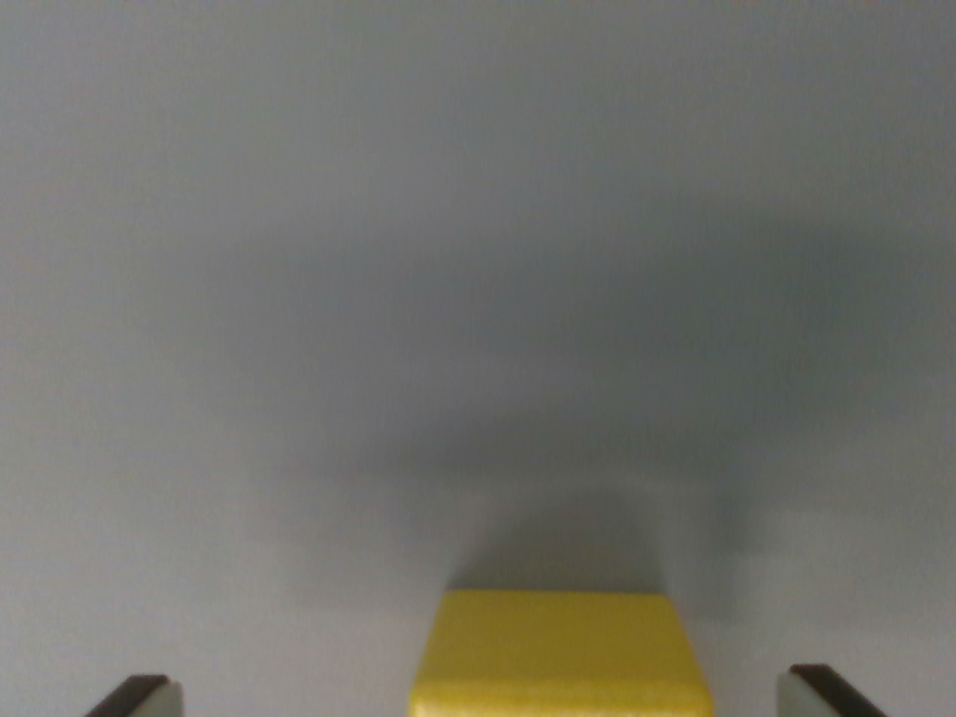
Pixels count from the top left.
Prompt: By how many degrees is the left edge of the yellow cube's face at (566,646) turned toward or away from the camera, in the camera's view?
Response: 3 deg toward

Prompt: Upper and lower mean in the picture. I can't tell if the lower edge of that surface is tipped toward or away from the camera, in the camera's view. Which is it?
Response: toward

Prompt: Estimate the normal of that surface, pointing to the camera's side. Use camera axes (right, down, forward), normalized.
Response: (0.00, -1.00, -0.07)

